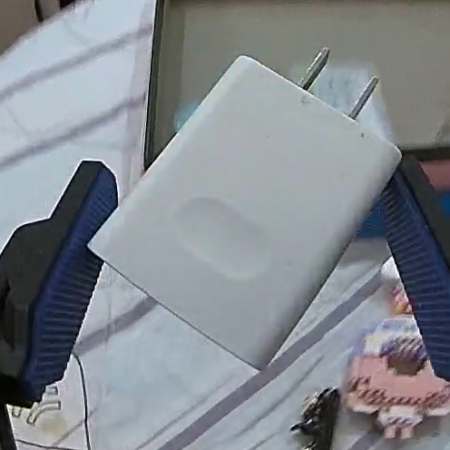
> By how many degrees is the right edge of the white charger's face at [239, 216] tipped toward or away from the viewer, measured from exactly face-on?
0°
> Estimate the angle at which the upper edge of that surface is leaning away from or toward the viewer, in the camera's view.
away from the viewer by 7°
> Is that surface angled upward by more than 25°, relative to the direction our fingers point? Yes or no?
yes
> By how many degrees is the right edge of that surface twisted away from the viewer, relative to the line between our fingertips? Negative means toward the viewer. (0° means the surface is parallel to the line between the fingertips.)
-1
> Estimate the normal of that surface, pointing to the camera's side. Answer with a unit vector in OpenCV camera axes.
[-0.03, -0.11, -0.99]
